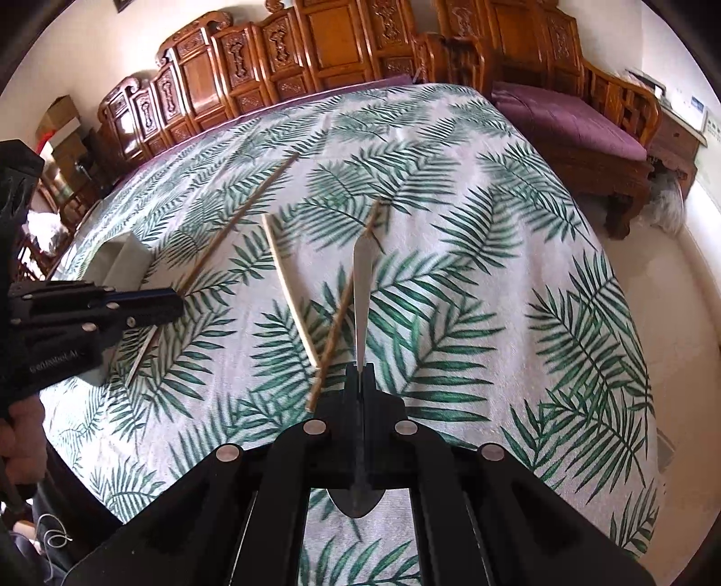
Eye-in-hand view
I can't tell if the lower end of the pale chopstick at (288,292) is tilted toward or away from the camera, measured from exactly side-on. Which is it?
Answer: toward
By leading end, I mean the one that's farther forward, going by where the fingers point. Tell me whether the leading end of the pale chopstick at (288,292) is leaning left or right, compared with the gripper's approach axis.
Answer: left
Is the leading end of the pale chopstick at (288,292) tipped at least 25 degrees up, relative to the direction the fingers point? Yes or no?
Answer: yes
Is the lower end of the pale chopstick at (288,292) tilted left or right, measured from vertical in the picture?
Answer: right
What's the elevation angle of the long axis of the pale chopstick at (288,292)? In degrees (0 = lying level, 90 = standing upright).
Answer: 0 degrees
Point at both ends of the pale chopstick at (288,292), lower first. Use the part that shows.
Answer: (317,368) and (262,214)
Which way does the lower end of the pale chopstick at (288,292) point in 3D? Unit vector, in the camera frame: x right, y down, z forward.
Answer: (0.41, 0.71, -0.58)
